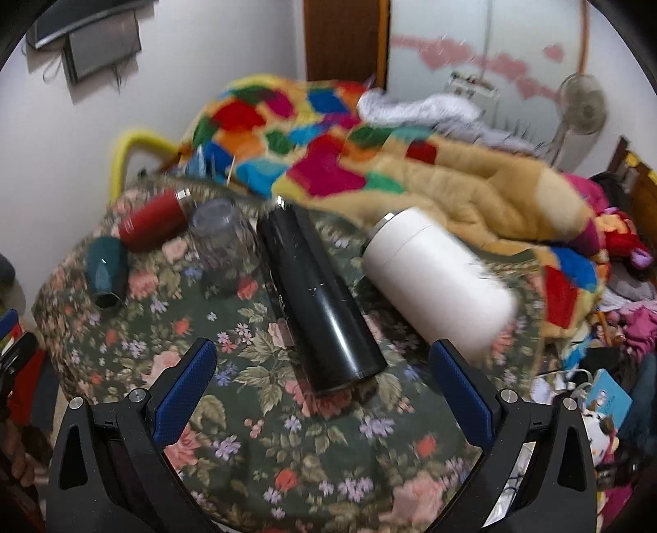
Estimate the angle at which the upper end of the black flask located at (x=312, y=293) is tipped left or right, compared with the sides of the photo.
left by 24 degrees
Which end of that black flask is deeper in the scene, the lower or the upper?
upper
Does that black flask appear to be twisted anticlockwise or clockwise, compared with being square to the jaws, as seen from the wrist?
anticlockwise
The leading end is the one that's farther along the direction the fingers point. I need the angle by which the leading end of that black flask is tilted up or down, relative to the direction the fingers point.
up by 41 degrees
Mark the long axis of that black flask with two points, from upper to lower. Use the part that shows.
(x=272, y=201) and (x=353, y=384)
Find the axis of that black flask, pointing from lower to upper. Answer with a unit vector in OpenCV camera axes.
x=-0.39, y=-0.76, z=0.52
